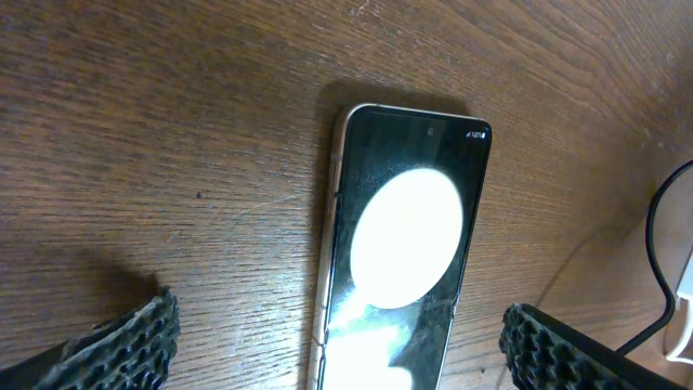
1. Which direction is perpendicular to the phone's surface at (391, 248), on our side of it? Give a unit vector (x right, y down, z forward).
x=0.51, y=0.25, z=-0.82
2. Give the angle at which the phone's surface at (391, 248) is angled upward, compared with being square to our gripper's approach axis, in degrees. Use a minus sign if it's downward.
9
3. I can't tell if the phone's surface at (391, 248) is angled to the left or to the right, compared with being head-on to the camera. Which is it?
right
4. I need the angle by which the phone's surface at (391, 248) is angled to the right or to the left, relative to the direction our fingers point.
right by 31 degrees
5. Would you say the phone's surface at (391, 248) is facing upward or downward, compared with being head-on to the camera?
down
